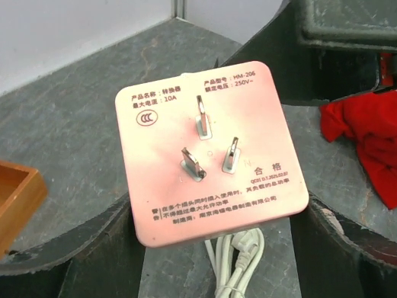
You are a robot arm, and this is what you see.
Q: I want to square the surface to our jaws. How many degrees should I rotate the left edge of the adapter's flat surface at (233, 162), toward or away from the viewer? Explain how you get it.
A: Normal (right, down, forward): x=-0.06, y=-0.32, z=-0.94
Line between the fingertips: x=1.00, y=-0.01, z=-0.08
Result: Turn it 1 degree away from the viewer
